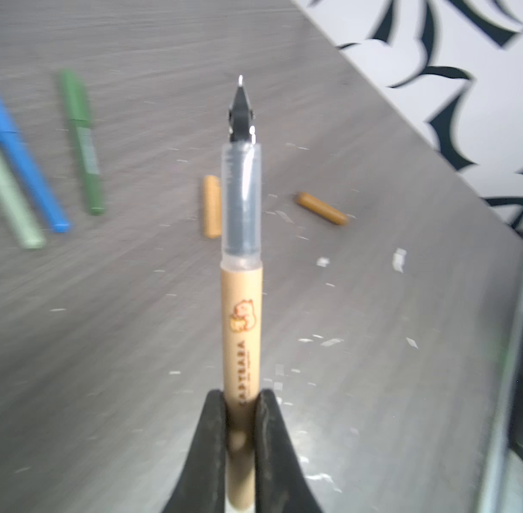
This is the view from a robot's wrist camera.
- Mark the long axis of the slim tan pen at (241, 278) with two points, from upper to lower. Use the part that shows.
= (241, 76) and (242, 510)
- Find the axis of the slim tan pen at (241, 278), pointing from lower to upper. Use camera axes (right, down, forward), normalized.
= x=0.02, y=-0.97, z=-0.24
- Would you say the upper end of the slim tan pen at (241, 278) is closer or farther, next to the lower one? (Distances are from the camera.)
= closer
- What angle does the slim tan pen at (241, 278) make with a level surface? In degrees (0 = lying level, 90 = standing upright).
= 38 degrees
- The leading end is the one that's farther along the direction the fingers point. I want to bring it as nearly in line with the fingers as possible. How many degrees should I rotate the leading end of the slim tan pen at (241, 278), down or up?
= turn it 75 degrees down
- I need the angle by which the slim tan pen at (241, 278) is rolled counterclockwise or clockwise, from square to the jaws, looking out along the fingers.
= 0 degrees
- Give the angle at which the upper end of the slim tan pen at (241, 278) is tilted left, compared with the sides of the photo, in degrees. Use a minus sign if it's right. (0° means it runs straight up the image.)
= 0
